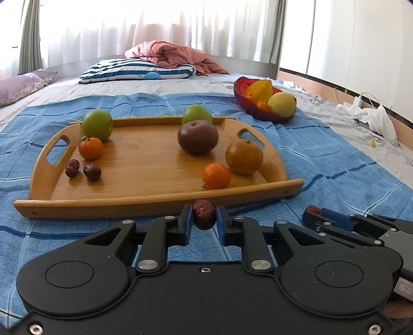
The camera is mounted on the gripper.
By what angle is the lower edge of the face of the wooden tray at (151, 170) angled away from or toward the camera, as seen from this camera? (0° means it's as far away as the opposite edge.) 54 deg toward the camera
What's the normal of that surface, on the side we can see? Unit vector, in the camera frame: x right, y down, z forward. (0.11, -0.81, -0.57)
